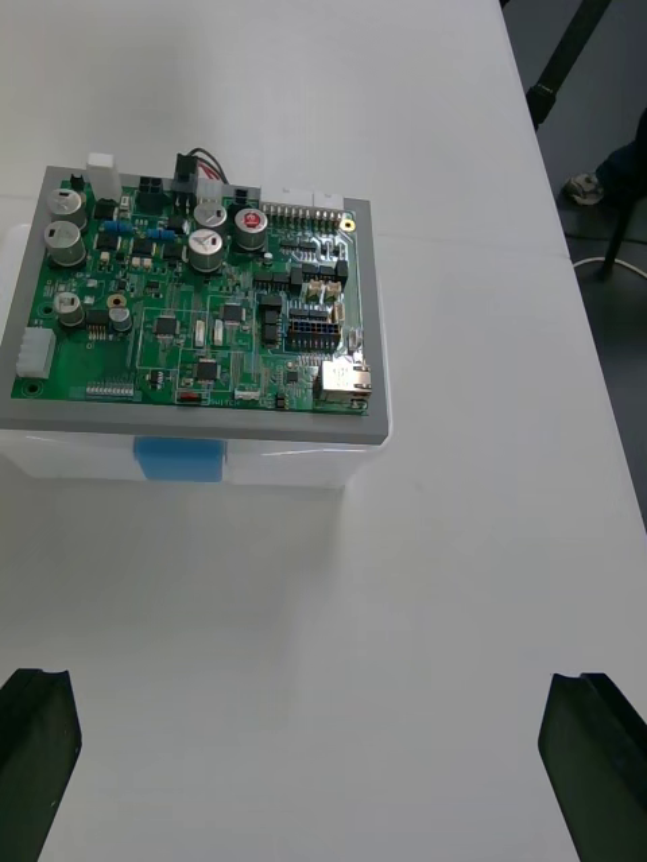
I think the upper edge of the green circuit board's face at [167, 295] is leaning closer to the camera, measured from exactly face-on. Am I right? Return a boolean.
False

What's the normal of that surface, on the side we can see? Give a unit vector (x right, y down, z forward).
(0.16, -0.39, -0.91)

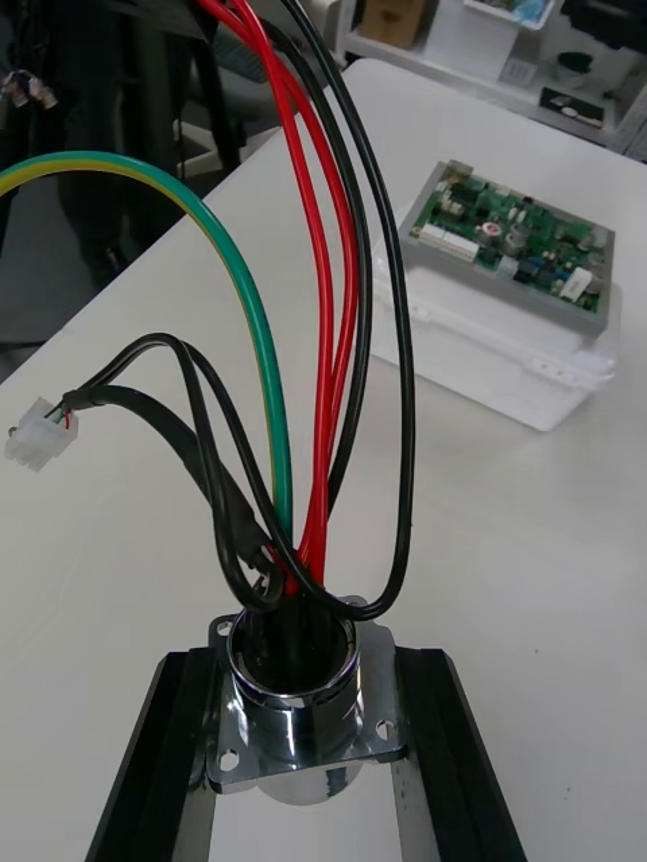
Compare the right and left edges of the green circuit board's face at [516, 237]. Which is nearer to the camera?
Left

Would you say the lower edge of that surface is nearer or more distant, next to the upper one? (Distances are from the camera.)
Nearer

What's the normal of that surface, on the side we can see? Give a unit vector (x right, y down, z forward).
(0.12, -0.57, -0.81)

